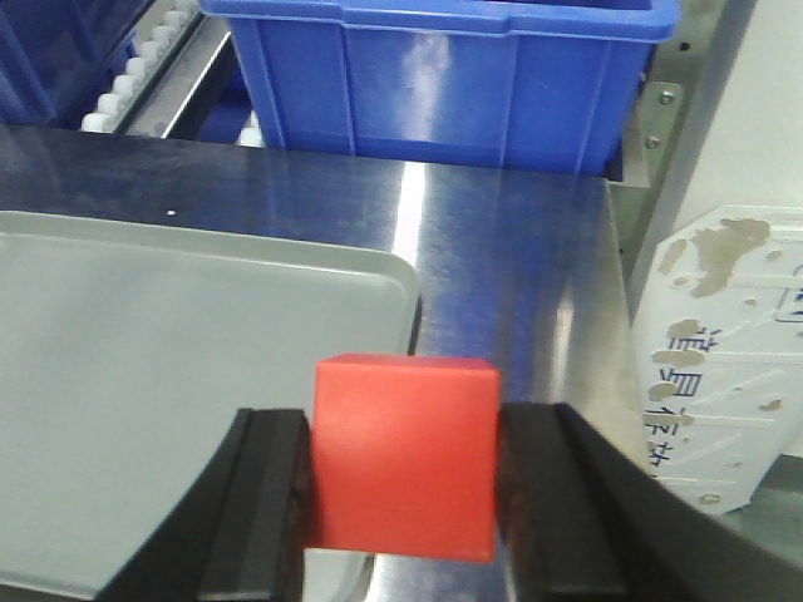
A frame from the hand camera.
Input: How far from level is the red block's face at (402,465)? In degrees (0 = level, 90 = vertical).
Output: 50°.
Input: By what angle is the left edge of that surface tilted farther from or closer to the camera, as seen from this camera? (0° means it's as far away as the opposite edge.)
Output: Farther by 3°.
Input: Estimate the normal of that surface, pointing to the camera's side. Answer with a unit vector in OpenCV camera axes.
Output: (-0.06, 0.05, -1.00)
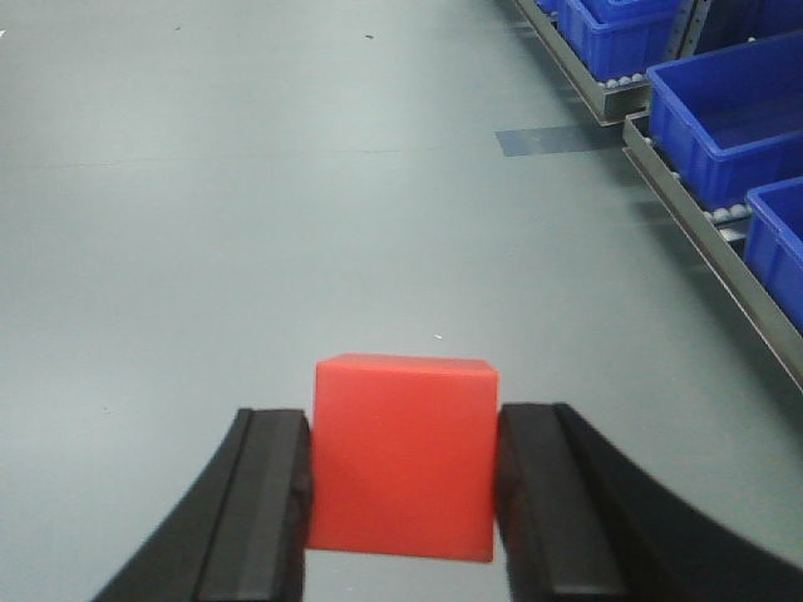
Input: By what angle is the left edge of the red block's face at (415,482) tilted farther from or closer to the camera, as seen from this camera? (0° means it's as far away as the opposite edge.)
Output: Closer by 1°.
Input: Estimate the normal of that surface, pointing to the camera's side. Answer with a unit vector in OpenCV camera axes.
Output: (0.00, 0.19, -0.98)
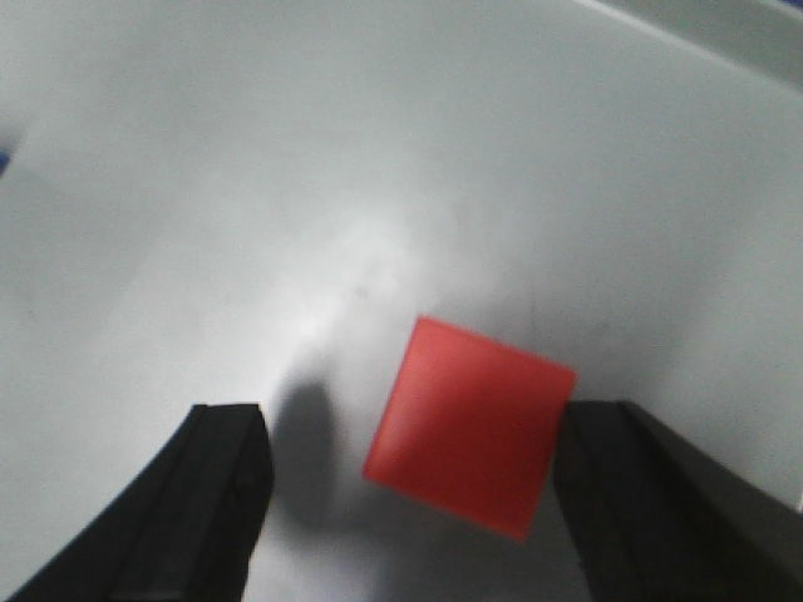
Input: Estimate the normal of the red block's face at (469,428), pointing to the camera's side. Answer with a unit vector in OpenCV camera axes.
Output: (-0.06, -0.12, -0.99)
